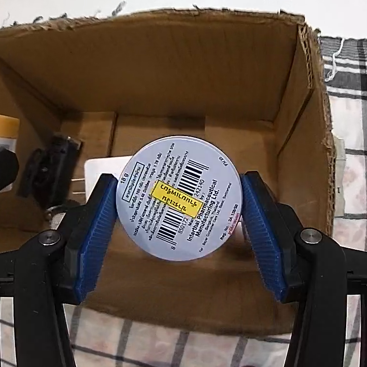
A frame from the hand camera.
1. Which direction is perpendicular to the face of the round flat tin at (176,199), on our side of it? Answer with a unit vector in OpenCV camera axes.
[-0.10, 0.09, -0.99]
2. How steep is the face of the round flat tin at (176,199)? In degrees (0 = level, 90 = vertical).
16 degrees
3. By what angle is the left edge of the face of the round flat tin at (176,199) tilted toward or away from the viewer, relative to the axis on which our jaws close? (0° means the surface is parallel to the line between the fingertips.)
away from the viewer by 7 degrees
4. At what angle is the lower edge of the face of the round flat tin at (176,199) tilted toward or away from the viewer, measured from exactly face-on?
away from the viewer by 8 degrees
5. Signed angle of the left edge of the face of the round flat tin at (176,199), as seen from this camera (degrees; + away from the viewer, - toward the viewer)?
7
